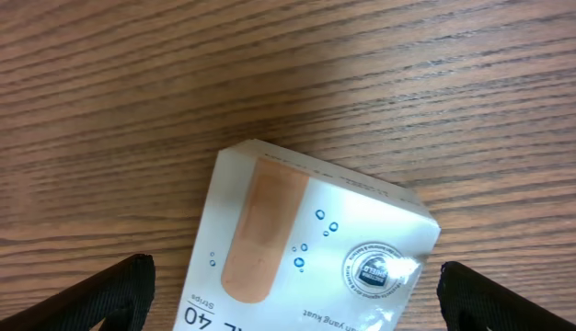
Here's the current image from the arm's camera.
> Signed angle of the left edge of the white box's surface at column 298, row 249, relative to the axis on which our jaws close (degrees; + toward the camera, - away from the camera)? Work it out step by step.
Normal (right, down, forward): x=-0.15, y=0.16, z=-0.98
Line between the fingertips: x=1.00, y=0.01, z=-0.02
Result: -7
